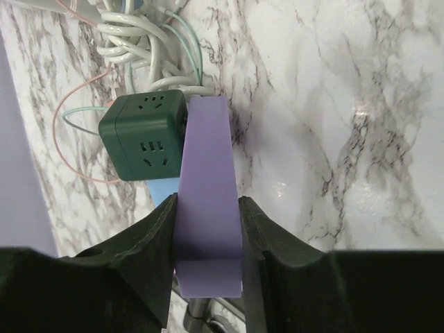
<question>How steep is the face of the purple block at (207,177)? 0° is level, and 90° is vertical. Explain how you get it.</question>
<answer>Normal (right, down, forward): [-0.03, -0.76, -0.65]
Up: [-0.58, 0.22, -0.78]
Result: 69°</answer>
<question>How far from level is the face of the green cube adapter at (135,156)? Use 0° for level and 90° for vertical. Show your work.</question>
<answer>Normal (right, down, forward): [-0.03, 0.61, -0.79]
Up: [-0.58, 0.22, -0.78]
Result: 39°</answer>
